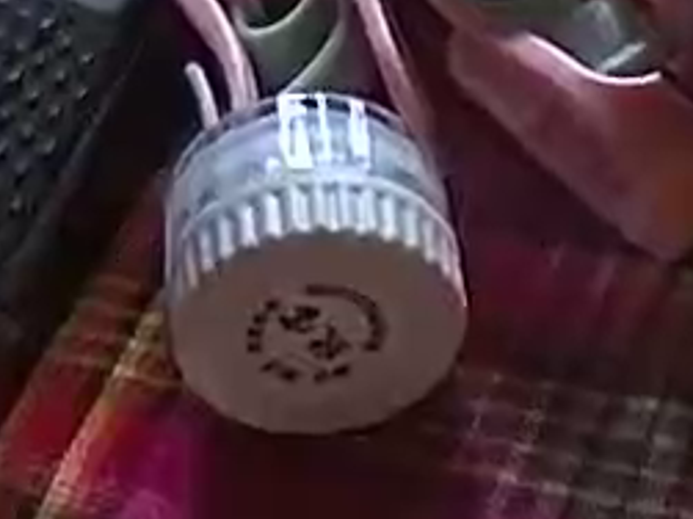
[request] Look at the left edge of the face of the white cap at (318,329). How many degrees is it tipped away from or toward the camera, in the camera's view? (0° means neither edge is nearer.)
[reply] toward the camera by 4 deg
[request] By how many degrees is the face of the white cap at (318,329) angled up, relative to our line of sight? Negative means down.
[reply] -47
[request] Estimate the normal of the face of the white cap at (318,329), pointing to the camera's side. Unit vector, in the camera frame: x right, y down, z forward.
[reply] (0.05, 0.71, -0.70)
